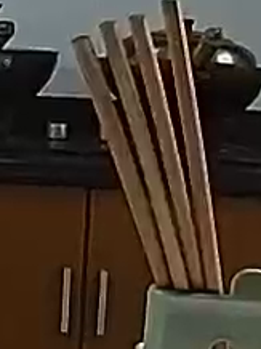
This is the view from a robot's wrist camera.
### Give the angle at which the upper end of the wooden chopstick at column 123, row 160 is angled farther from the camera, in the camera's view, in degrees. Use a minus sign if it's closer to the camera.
-26

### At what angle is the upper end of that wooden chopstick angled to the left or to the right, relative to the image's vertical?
18 degrees to the left

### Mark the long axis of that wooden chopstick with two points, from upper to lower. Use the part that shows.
column 80, row 35 and column 164, row 286

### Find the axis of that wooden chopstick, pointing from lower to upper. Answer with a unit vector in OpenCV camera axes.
[-0.27, -0.85, -0.44]

